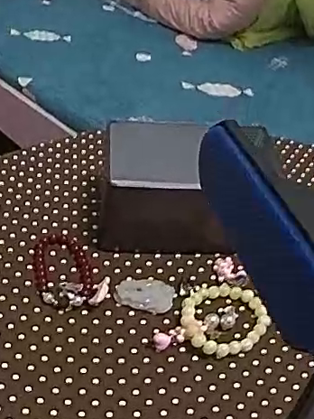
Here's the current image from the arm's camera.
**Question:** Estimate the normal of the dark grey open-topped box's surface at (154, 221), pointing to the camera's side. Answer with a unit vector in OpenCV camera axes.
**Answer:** [0.08, 0.64, -0.77]

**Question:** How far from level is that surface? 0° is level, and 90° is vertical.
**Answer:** 90 degrees

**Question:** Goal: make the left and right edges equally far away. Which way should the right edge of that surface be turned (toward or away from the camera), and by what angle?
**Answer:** turn it 5 degrees toward the camera

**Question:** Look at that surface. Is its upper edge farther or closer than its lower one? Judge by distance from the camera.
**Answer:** closer

